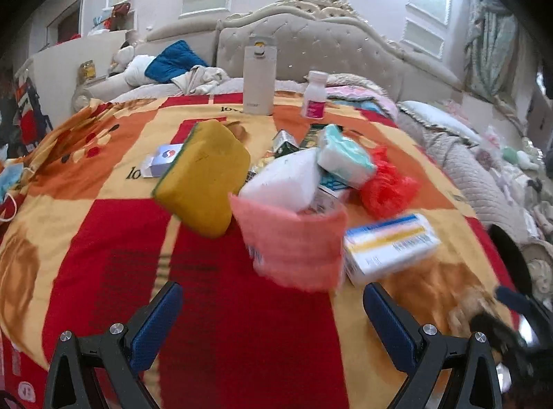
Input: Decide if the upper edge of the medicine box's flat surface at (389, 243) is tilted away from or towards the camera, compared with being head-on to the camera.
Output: away from the camera
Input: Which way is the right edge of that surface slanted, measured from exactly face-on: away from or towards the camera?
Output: away from the camera
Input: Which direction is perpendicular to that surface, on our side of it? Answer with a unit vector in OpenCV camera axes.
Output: [0.12, -0.72, -0.68]
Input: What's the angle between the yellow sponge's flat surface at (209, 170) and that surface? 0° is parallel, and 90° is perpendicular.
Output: 51 deg
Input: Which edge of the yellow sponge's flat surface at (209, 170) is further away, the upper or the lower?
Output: the upper edge
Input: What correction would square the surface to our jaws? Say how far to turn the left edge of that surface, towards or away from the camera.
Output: turn it away from the camera by 52 deg
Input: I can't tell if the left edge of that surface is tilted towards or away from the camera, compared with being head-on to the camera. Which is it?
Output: towards the camera
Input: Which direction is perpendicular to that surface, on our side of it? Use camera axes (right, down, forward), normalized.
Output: [0.80, -0.22, -0.55]
